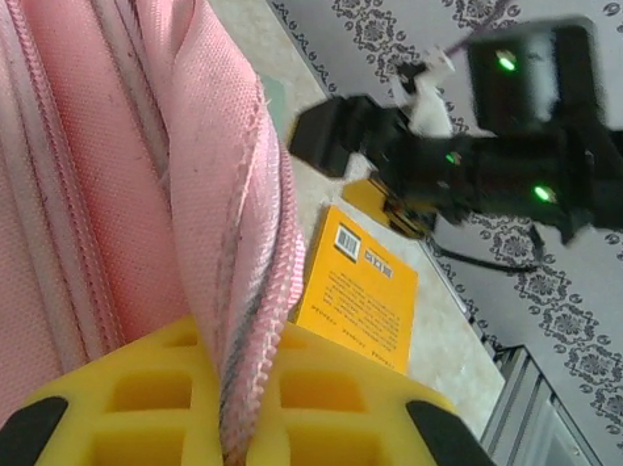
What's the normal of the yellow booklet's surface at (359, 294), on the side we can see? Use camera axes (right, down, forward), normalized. (0.66, -0.37, -0.65)
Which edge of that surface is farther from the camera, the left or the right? right
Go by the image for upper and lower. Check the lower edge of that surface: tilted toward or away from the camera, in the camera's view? toward
